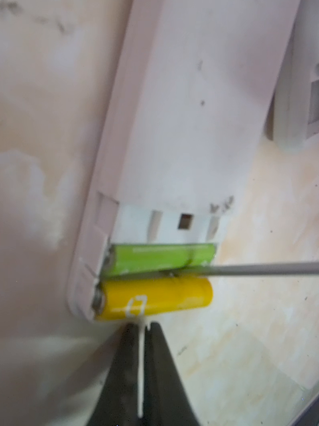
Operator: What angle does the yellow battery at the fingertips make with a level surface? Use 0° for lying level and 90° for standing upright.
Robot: 6°
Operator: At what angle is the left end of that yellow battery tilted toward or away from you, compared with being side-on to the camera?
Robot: Toward by 39°
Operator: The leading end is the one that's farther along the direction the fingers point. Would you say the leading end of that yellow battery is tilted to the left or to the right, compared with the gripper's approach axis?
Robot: Right
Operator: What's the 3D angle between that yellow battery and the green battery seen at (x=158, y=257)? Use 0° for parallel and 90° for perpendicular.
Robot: 4°
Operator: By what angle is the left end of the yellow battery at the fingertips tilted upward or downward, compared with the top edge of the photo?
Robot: Down by 6°
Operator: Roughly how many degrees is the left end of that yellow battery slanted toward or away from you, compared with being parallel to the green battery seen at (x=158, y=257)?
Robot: Away by 2°
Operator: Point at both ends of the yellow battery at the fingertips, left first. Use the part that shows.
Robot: (x=95, y=303) and (x=212, y=291)
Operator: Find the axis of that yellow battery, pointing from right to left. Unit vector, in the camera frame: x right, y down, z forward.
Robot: (-0.78, -0.08, -0.62)
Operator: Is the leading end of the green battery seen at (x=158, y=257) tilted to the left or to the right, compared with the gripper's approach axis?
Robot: Right
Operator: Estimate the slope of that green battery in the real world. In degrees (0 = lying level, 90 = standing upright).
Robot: 3°
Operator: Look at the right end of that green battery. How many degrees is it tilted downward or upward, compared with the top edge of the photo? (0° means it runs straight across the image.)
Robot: Up by 4°
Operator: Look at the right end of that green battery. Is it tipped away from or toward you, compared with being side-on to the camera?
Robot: Away
